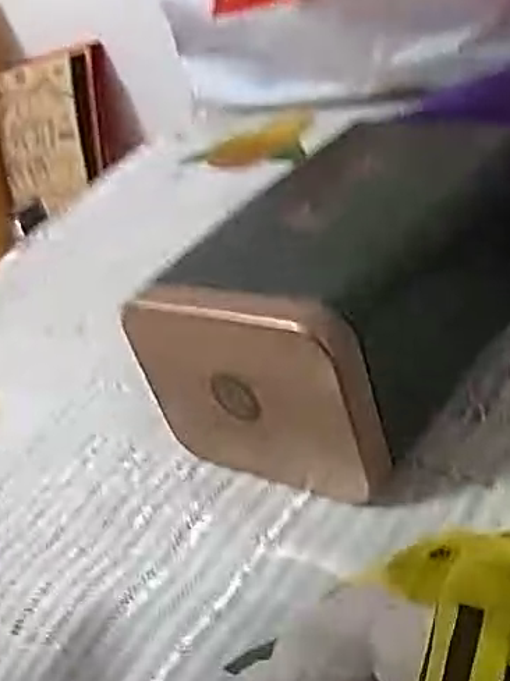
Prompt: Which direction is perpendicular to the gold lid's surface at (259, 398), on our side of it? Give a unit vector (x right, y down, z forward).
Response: x=-0.59, y=0.57, z=-0.57

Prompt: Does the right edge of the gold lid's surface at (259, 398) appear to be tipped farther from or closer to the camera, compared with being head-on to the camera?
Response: closer to the camera

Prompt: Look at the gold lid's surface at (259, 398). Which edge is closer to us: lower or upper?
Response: the upper edge

